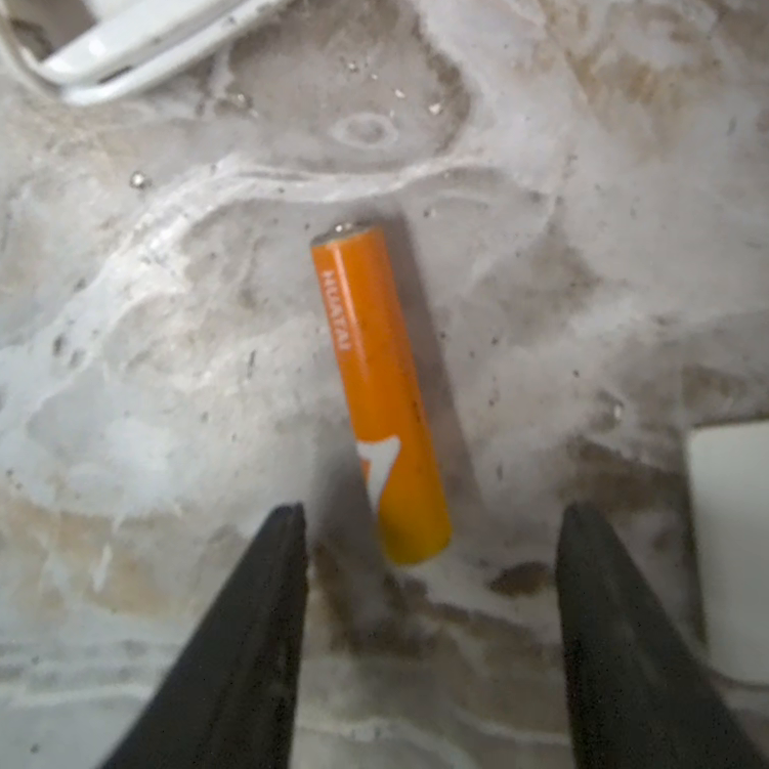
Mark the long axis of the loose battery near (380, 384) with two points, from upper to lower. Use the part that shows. (342, 226) and (422, 562)
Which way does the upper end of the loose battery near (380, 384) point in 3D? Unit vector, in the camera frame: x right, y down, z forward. [-0.26, -0.93, -0.27]
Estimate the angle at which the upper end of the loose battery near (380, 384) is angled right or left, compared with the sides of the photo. Left by 13°
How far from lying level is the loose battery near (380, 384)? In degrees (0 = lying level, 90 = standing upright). 1°
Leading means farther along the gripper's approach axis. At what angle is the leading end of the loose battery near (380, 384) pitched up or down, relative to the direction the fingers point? Up by 63°
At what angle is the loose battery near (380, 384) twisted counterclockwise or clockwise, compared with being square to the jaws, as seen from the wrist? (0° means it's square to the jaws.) Counterclockwise by 16°
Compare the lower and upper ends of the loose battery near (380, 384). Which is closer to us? Upper
